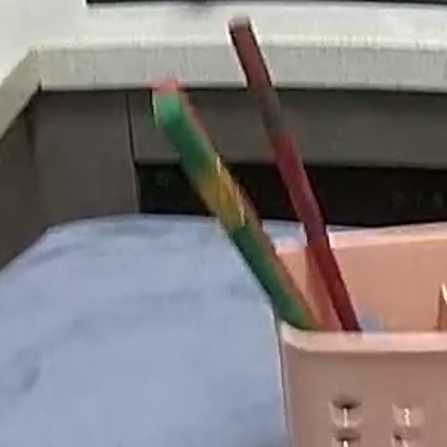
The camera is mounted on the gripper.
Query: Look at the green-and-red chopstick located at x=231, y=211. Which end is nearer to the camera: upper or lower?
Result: the upper end
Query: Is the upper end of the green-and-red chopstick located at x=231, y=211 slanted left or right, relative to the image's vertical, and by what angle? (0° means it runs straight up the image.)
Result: 32 deg left
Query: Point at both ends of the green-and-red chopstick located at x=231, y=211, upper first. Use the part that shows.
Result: x=155, y=89 and x=307, y=333
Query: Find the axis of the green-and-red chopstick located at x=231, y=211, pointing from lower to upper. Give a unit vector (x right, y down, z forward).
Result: x=-0.46, y=-0.72, z=-0.52
